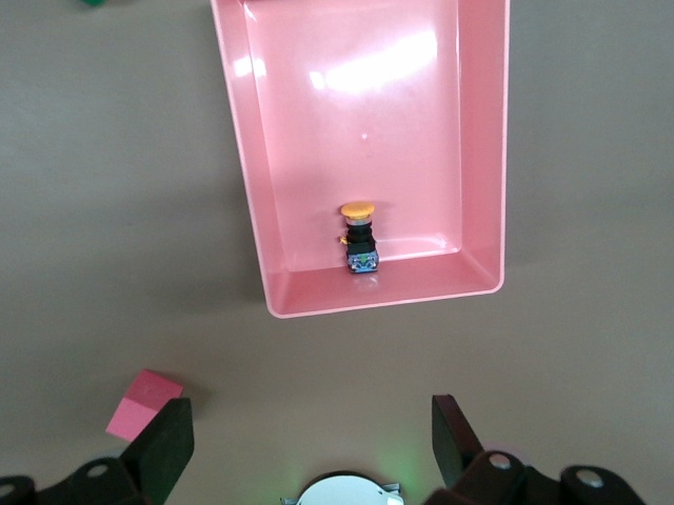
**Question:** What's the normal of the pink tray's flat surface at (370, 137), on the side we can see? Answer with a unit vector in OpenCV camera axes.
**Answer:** [0.03, 0.35, -0.94]

